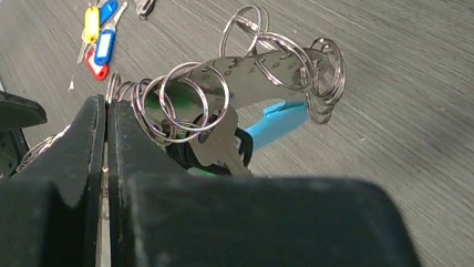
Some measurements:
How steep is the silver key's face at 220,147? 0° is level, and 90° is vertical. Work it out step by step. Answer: Normal (right, down, forward): [0.70, 0.20, -0.69]
Up: [-0.48, -0.24, -0.84]
Result: 79 degrees.
